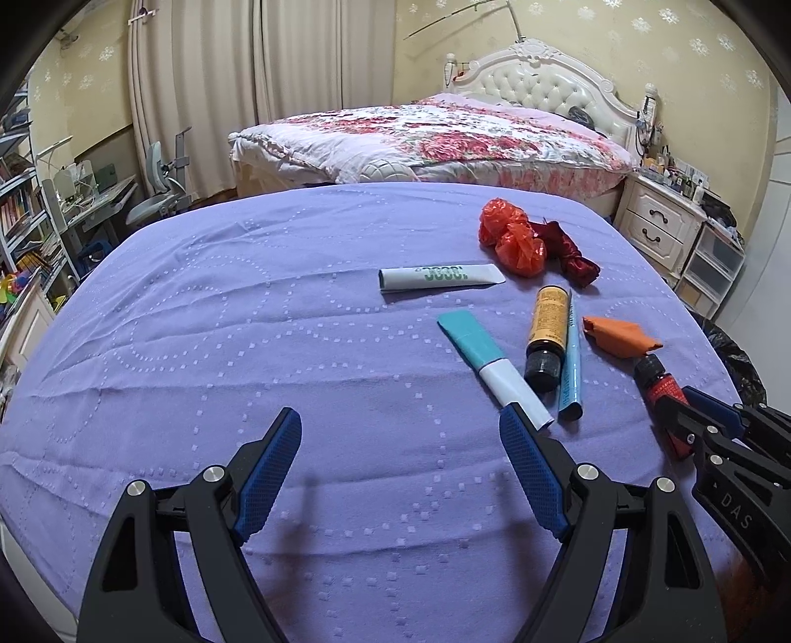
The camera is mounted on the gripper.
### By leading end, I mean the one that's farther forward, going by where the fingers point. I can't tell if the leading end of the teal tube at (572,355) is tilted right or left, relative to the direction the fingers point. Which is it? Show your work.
Ends: upper (572,291); lower (567,419)
Axis, lower to upper (right, down, forward): (0.39, -0.69, 0.60)
Fingers: (0.00, -0.23, 0.97)
Result: Right

